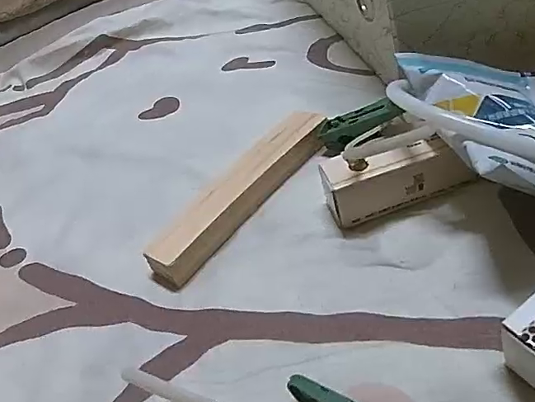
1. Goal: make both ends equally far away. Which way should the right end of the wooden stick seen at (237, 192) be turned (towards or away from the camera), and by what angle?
Turn it 30° towards the camera.
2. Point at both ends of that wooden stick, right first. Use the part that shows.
(321, 114) and (158, 275)
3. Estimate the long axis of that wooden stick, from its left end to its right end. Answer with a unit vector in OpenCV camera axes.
[0.60, -0.62, 0.51]
